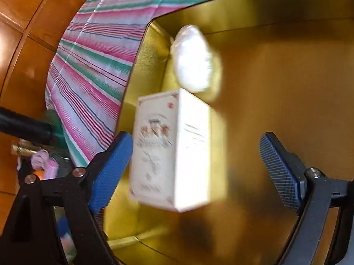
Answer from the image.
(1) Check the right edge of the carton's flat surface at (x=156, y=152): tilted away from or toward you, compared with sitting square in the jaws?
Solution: toward
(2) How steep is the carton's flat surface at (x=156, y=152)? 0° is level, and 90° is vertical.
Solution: 2°
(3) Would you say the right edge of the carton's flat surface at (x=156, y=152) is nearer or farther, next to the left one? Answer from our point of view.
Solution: nearer
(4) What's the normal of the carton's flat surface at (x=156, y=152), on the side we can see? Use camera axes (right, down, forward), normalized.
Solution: x=-0.55, y=-0.17, z=-0.82
